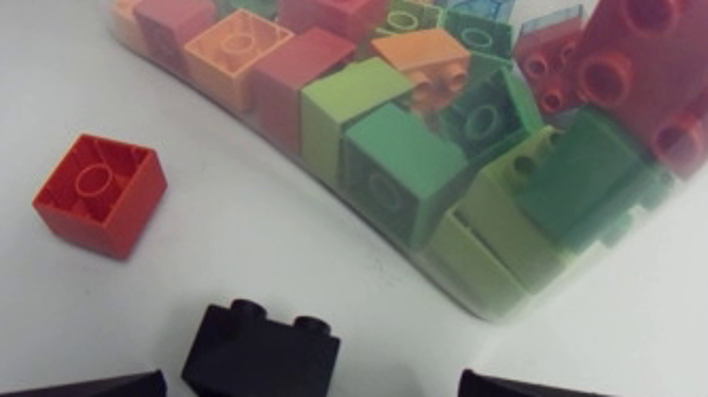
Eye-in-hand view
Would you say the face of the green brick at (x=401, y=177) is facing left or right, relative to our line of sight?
left

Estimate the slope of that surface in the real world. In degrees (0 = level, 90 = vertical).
87 degrees

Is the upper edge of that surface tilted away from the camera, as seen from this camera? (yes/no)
no

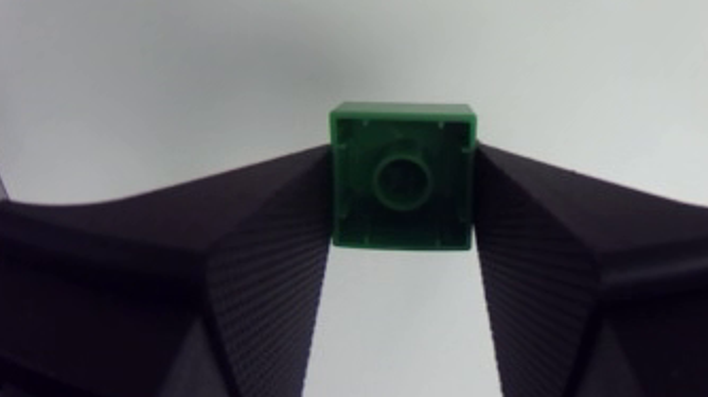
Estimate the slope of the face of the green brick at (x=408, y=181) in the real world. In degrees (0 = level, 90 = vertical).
11 degrees

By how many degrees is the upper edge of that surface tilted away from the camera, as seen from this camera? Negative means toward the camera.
-16

